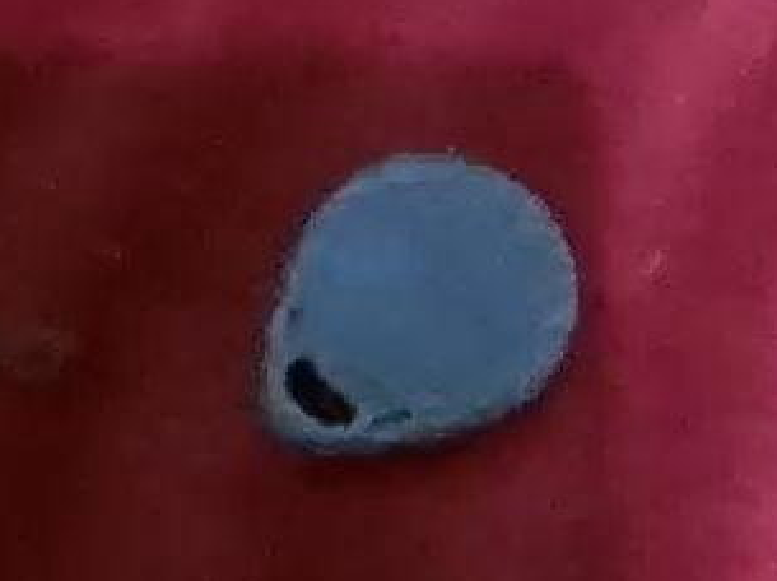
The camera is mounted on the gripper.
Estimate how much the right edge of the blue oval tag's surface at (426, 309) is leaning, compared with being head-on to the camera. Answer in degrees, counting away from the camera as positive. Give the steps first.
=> Normal (right, down, forward): x=0.05, y=-0.34, z=-0.94
Result: 4
